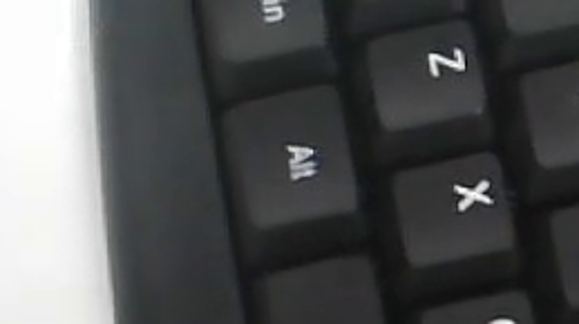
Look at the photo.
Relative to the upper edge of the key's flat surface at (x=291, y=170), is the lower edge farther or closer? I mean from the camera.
closer
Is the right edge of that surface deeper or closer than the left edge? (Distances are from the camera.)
closer
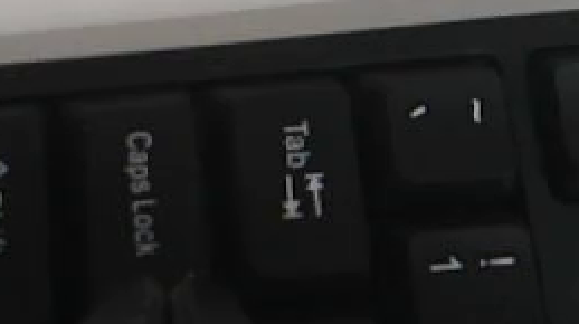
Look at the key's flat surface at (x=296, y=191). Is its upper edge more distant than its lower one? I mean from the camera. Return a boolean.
true
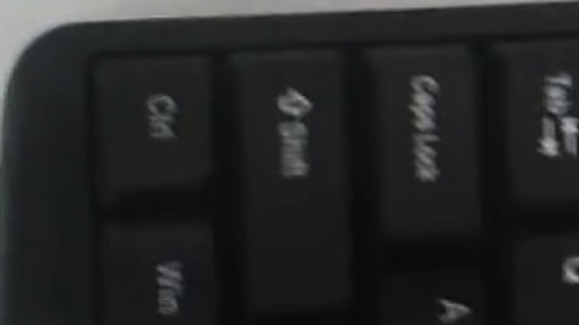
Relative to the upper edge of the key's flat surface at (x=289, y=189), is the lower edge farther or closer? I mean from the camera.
closer
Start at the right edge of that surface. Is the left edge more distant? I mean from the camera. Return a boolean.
true
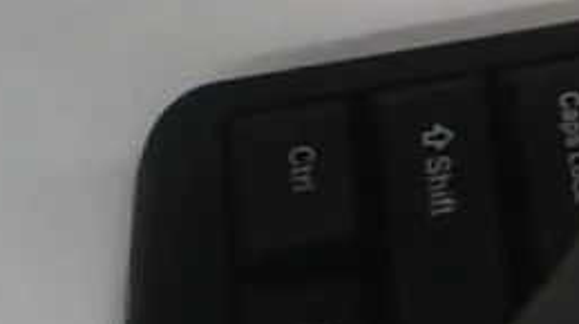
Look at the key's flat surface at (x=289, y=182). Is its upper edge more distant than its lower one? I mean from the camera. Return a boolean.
true
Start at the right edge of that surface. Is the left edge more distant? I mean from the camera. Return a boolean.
true
